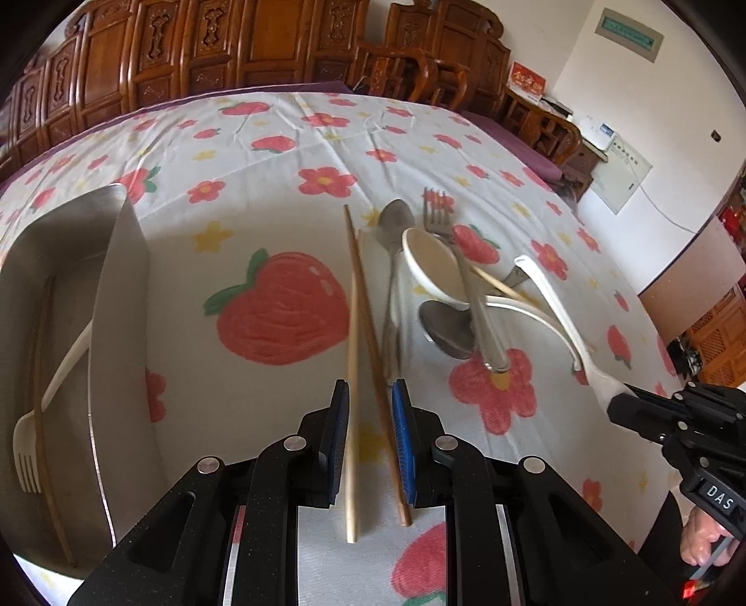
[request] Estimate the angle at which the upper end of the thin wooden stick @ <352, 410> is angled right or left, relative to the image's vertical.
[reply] Right by 1 deg
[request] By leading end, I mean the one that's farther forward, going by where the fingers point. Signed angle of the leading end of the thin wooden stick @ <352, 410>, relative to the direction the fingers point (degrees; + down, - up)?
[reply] -41
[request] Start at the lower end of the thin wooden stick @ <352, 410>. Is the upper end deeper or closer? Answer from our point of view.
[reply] Deeper
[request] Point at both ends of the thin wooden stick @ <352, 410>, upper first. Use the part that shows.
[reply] <355, 274> and <352, 543>
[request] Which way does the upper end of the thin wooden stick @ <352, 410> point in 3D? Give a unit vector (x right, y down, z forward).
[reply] x=-0.01, y=-0.81, z=0.59
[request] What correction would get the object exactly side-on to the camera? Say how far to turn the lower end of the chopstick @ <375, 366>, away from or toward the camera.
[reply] Turn it away from the camera by 30 deg
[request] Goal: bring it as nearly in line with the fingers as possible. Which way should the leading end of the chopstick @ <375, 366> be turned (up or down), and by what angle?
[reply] Turn it down by 44 deg
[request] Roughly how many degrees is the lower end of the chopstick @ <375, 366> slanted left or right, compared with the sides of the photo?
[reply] Right by 11 deg
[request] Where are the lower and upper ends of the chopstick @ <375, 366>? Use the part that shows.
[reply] <406, 526> and <346, 204>
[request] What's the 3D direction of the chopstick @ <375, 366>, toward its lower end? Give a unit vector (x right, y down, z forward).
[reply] x=0.17, y=0.82, z=-0.55
